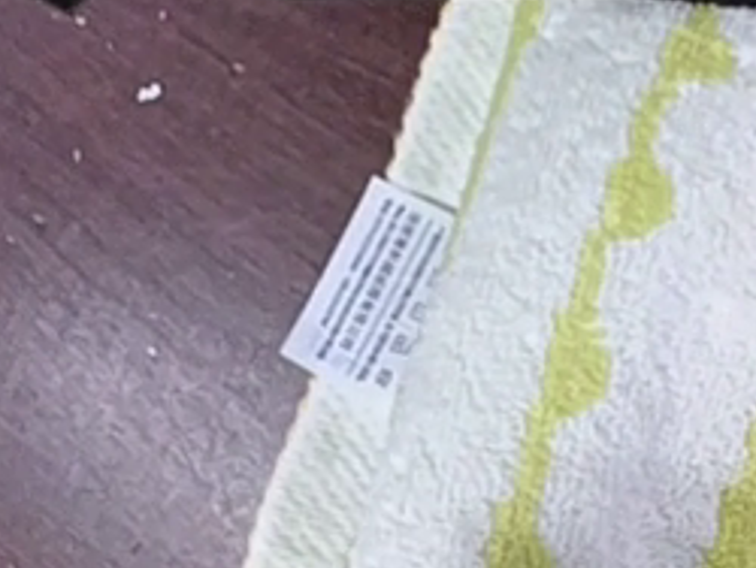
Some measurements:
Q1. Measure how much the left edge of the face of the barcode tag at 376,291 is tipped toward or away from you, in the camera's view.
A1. away by 31 degrees

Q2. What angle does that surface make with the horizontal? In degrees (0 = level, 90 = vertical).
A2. 14 degrees

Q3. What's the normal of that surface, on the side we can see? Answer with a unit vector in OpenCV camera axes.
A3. (-0.50, -0.17, -0.85)

